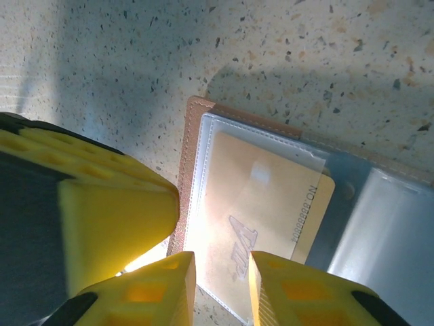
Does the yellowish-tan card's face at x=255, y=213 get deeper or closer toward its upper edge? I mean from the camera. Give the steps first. Normal (right, down, forward): [-0.68, 0.17, -0.72]
Result: Closer
